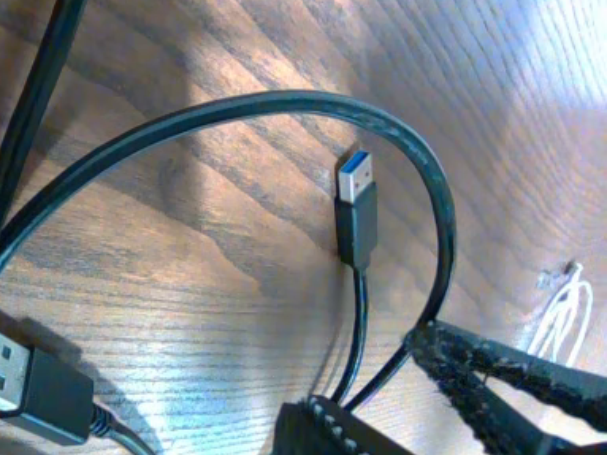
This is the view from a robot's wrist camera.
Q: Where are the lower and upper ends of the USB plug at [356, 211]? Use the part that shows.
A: [357, 270] and [356, 151]
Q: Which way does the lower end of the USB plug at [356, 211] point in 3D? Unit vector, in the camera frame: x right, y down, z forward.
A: (0.07, 0.79, 0.61)
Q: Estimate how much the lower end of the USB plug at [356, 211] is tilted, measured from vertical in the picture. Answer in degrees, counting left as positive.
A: -1
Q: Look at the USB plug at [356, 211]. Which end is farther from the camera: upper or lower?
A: Lower
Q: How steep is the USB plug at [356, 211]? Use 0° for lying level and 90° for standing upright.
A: 1°
